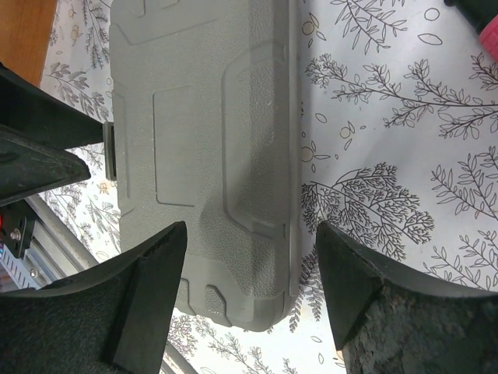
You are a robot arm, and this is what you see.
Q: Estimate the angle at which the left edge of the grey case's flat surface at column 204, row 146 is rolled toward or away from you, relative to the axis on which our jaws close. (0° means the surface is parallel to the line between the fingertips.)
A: 29° away
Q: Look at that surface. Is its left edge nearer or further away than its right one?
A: further away
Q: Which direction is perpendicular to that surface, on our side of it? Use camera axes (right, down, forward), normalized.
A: [-0.51, 0.09, -0.86]
